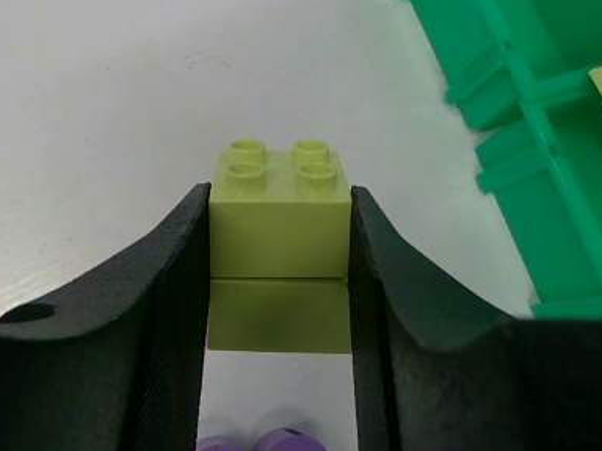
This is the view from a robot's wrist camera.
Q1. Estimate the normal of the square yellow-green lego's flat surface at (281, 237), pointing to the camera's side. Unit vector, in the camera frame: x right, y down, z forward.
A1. x=0.03, y=0.42, z=-0.90

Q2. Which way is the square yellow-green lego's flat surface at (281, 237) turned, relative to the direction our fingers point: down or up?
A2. up

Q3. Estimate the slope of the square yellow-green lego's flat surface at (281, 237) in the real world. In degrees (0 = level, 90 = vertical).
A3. 38 degrees

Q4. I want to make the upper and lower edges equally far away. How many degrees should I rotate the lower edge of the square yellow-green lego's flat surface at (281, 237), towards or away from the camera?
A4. turn it towards the camera by 26 degrees

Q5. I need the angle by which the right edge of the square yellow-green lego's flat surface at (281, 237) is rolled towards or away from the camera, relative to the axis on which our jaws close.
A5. away by 3 degrees

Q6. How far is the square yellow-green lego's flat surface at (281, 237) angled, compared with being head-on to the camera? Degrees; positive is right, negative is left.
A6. 0

